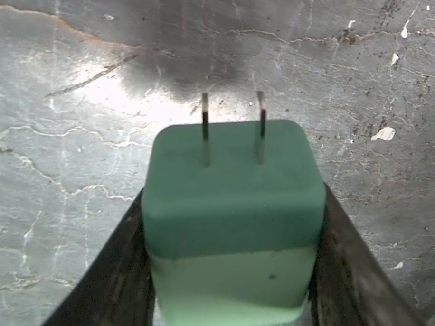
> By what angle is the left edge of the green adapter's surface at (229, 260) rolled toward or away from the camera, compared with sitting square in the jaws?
5 deg toward.
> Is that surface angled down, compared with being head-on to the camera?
Yep.
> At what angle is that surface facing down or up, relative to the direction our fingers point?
3 deg up.
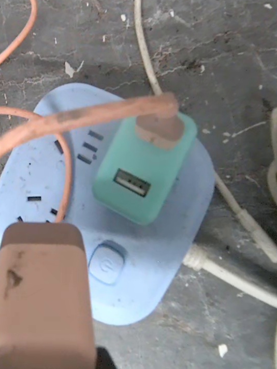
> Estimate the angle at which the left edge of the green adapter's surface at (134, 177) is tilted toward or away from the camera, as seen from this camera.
4 deg away.
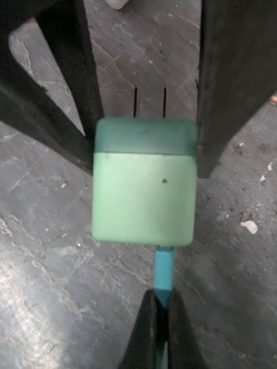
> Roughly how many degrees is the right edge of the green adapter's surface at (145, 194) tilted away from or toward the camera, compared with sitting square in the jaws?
1 deg toward.
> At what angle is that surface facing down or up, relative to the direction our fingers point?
25 deg up.
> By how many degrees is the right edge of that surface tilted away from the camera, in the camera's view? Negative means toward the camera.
-6
